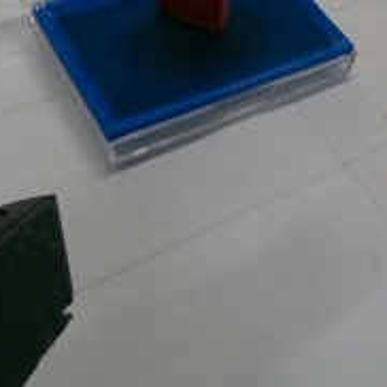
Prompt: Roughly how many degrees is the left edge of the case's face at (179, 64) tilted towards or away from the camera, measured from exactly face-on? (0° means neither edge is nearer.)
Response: Towards the camera by 1°.

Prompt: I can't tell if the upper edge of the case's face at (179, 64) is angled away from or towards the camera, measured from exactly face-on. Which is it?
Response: Away from the camera.

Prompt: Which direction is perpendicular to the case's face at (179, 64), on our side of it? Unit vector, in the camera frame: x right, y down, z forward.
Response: [0.02, -0.54, -0.84]

